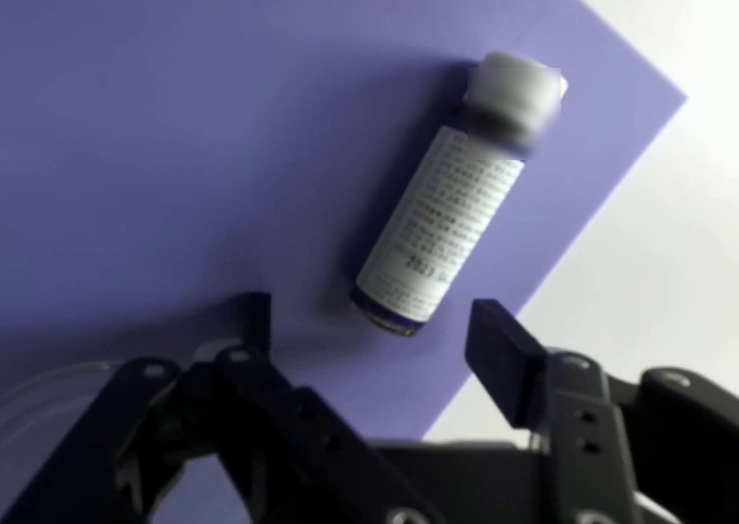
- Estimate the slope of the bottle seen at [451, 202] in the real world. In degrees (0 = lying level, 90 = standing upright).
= 2 degrees
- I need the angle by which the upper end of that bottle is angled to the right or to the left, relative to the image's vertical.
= right by 30 degrees
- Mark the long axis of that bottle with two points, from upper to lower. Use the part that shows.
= [533, 59] and [380, 326]
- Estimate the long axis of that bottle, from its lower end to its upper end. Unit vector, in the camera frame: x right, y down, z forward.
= (0.46, -0.87, -0.19)
